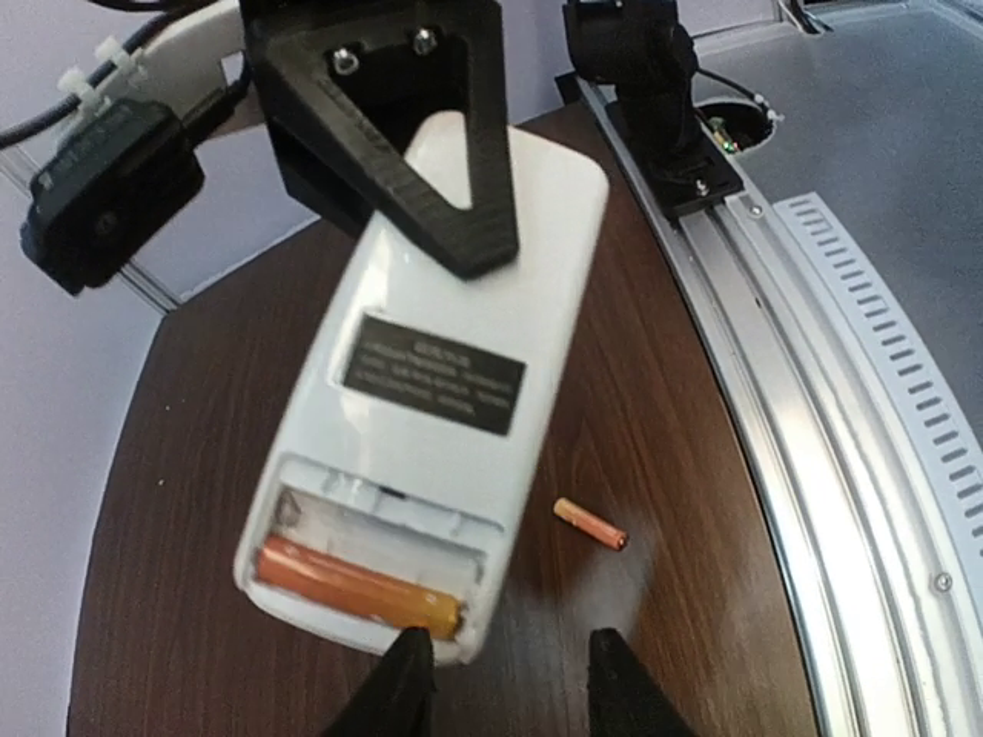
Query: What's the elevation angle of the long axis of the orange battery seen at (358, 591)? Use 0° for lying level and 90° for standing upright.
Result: 37°.
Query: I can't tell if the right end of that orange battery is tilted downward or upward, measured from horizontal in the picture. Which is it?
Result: Downward.
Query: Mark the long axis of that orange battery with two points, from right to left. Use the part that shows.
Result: (459, 620) and (259, 555)
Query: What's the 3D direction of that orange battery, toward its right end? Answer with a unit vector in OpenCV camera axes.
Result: [0.95, 0.30, 0.05]
